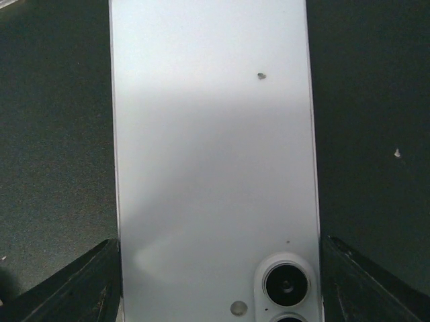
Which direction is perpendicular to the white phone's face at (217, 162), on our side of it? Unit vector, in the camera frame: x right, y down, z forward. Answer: (-0.05, -0.03, -1.00)
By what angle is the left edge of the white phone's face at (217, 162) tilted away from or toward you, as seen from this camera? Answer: away by 2°
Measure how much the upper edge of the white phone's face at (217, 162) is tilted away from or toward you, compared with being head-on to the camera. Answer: away by 2°
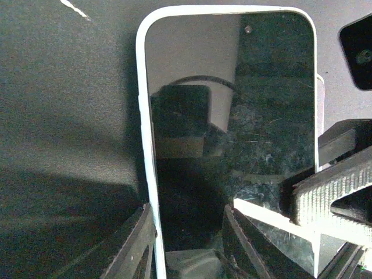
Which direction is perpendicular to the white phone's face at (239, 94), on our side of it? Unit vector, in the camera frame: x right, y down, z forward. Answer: (0.23, 0.10, -0.97)
